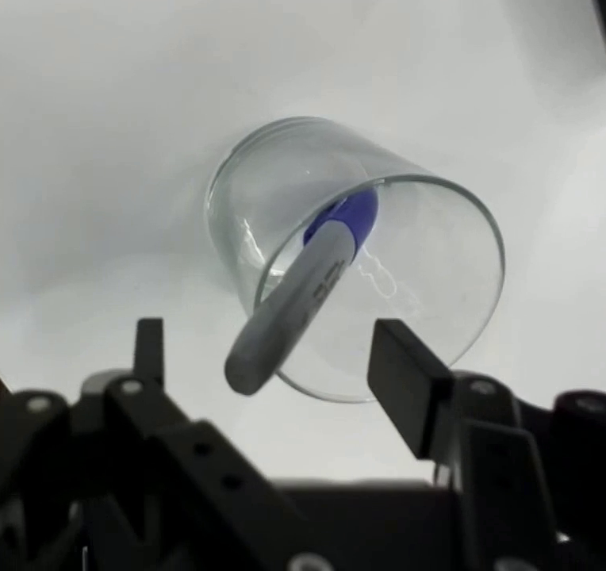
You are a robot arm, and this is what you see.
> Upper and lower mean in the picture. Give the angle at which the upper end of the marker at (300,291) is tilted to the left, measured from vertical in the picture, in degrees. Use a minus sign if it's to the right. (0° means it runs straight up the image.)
-33
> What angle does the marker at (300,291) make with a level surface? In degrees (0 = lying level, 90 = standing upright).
51 degrees
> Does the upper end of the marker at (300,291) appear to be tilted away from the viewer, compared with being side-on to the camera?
yes
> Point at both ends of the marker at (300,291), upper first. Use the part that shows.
(368,186) and (235,390)
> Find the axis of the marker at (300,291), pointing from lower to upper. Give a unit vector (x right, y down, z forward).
[0.34, -0.54, 0.77]
